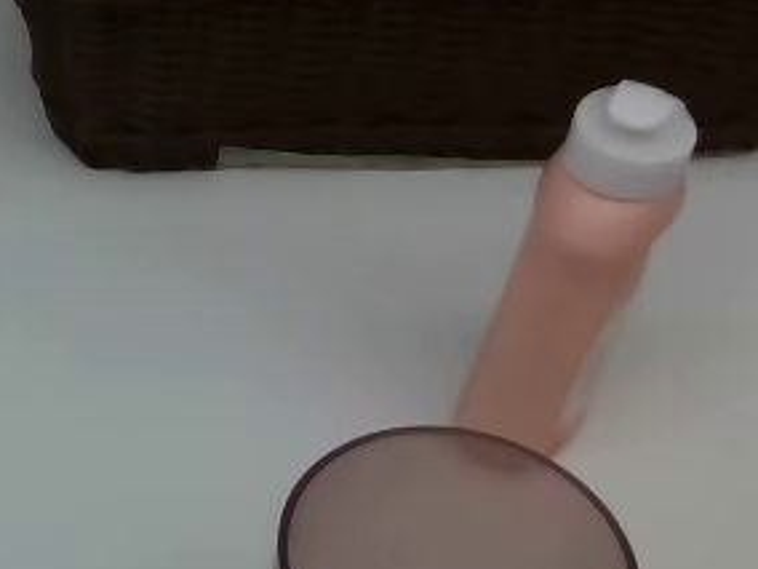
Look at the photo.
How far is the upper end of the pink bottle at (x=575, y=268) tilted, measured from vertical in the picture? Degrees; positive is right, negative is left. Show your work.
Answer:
Ends: upper (x=656, y=88); lower (x=498, y=438)
Result: 24
